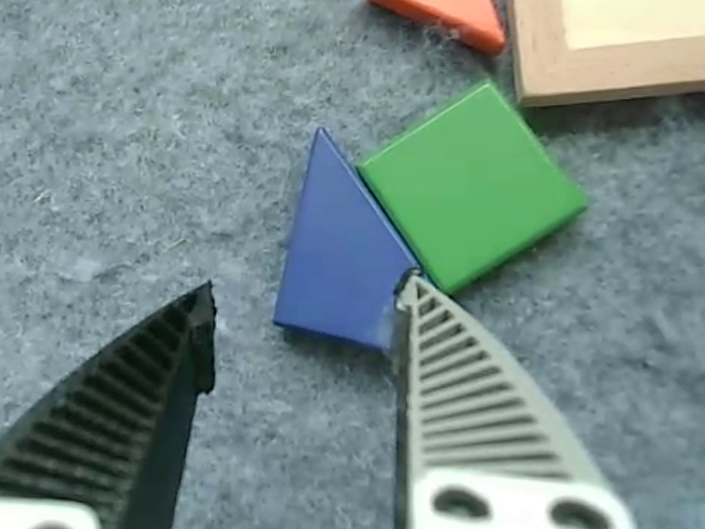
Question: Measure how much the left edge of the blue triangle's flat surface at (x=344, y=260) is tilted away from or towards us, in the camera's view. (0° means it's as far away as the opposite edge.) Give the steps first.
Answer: Normal (right, down, forward): (-0.12, -0.07, -0.99)
Result: 7 degrees away from us.

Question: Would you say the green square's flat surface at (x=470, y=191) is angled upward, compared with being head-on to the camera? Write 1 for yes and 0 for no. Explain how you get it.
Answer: Normal (right, down, forward): (-0.07, -0.09, -0.99)
Result: 1

